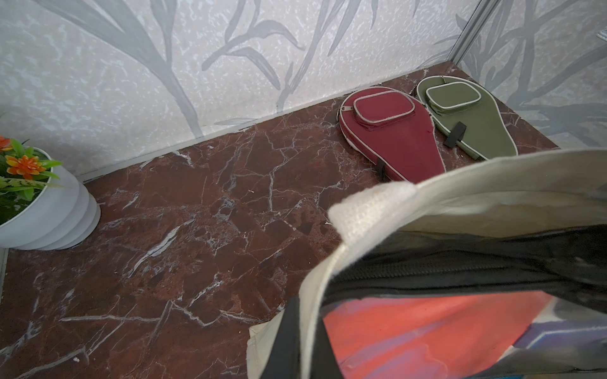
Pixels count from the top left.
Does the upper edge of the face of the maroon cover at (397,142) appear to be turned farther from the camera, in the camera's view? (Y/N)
Y
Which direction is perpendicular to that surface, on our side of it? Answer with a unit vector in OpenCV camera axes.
(-0.07, -0.41, -0.91)
